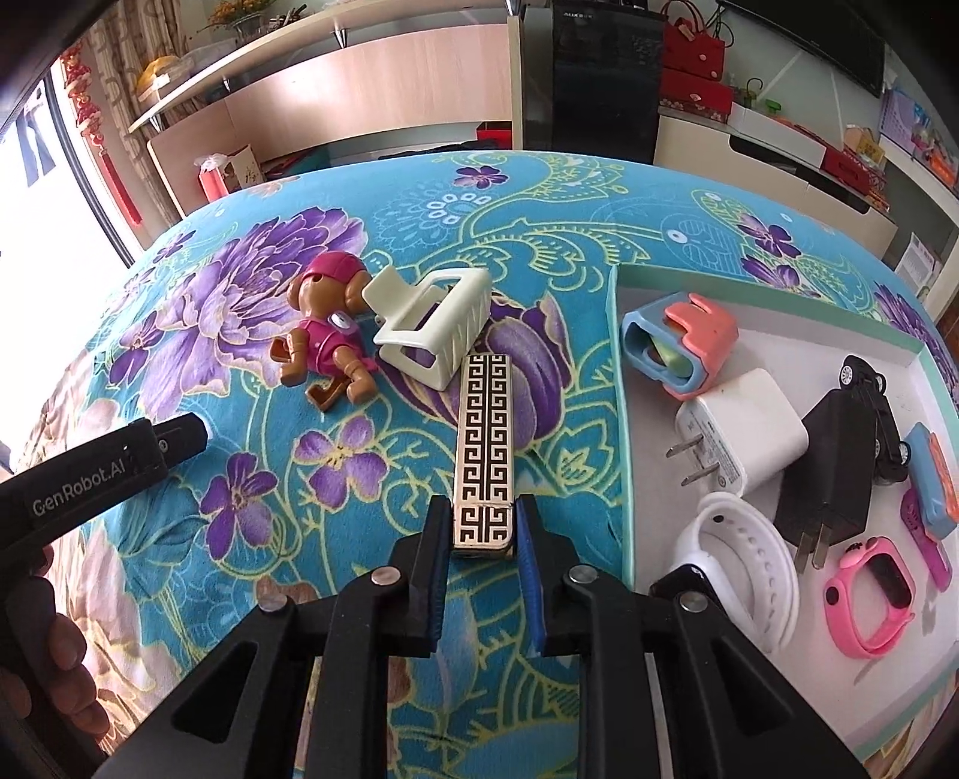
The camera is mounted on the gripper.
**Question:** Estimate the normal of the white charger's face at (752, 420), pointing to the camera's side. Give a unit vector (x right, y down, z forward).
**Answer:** (-0.11, -0.58, -0.81)

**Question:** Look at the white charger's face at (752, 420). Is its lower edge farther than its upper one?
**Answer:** No.

